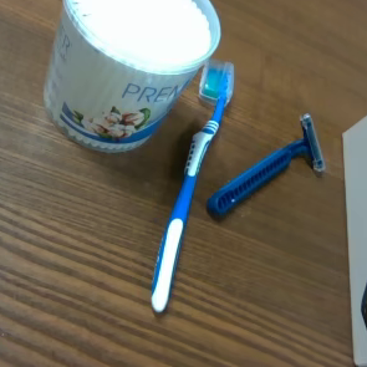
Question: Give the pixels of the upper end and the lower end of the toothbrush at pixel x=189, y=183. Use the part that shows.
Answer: x=226, y=62 and x=151, y=310

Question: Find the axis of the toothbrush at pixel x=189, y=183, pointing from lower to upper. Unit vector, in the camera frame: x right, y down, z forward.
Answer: (0.25, -0.79, 0.55)

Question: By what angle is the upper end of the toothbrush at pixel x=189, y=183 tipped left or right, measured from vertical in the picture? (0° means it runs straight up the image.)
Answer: 17° right

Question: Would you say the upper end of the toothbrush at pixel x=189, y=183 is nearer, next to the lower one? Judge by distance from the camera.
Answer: nope

